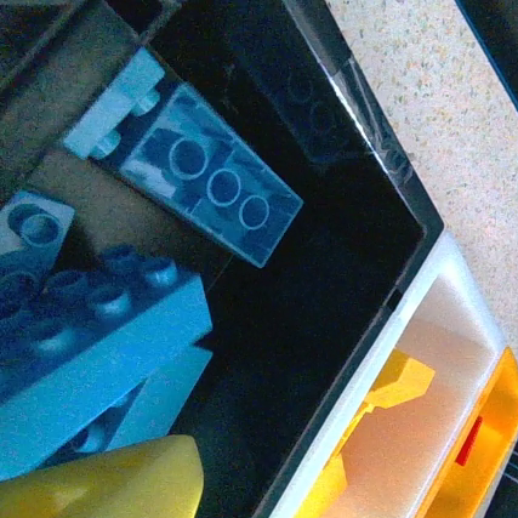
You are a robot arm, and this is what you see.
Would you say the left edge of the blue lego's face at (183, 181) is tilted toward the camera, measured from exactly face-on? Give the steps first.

Normal (right, down, forward): [0.54, 0.29, -0.79]
Result: yes

